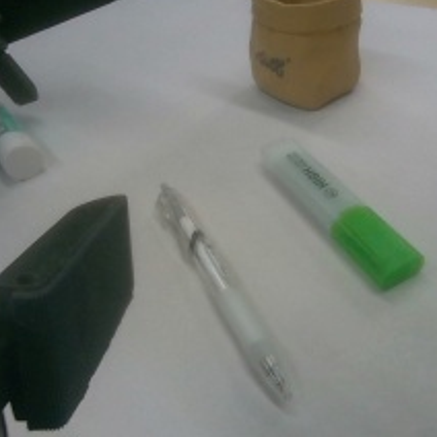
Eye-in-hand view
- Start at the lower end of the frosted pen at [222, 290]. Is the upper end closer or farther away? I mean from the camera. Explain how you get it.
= Ends: upper [161, 187]; lower [289, 400]
Axis, lower to upper (right, down, forward): (-0.41, -0.59, 0.70)
Result: farther away
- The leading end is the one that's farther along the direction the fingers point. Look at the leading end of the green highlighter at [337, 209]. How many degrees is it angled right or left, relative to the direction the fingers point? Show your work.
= Ends: left [270, 143]; right [408, 279]
Axis, right to left (right, down, forward): (-0.38, -0.58, 0.73)
Fingers: (0.07, -0.37, 0.93)
Result: left by 27 degrees
